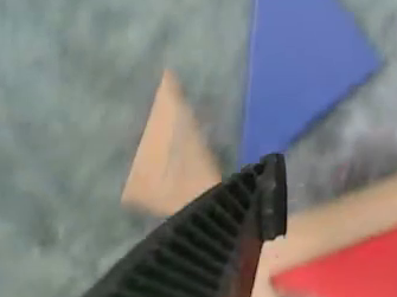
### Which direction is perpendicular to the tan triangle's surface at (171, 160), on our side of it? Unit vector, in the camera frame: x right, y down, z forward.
[-0.15, 0.32, -0.93]

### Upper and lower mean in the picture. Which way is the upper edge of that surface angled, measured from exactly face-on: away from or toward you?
toward

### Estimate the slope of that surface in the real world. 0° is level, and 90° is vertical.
1 degree

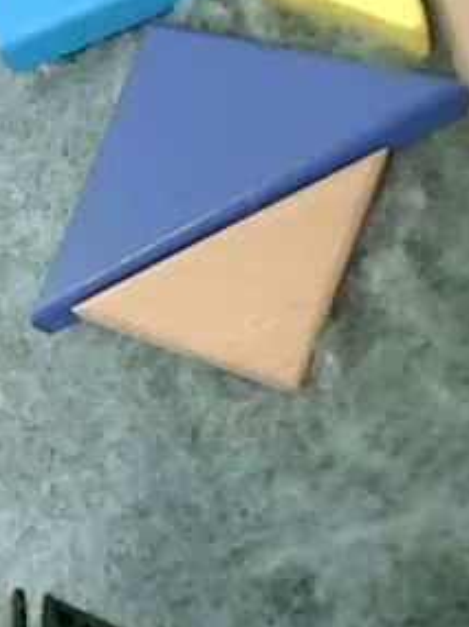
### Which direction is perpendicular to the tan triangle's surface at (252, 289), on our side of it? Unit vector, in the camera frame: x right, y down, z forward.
[-0.24, -0.20, -0.95]

